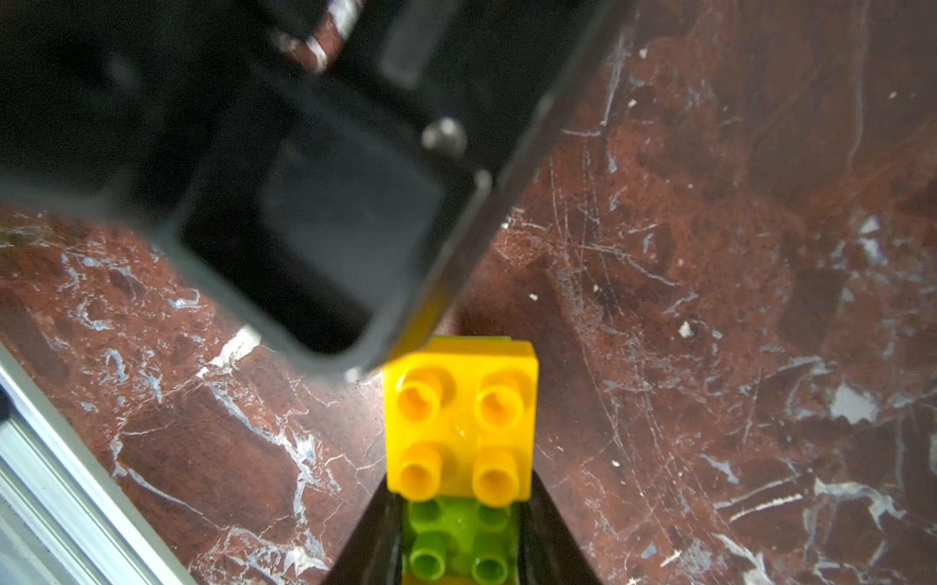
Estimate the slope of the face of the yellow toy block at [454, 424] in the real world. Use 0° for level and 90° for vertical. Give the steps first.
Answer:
Normal (right, down, forward): (0.01, 0.14, -0.99)
Up: (-0.04, 0.22, -0.97)
Result: 5°
